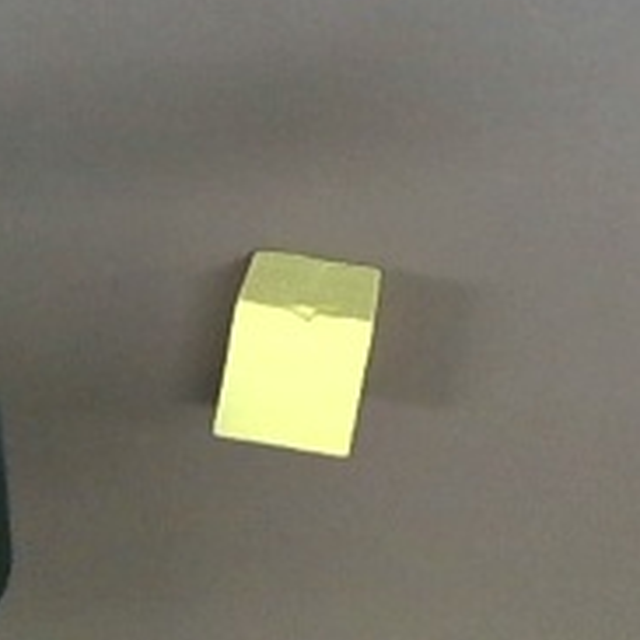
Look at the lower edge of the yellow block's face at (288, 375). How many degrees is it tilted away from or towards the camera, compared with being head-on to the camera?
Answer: away by 26°
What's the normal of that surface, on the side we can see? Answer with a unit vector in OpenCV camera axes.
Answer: [-0.10, 0.40, -0.91]
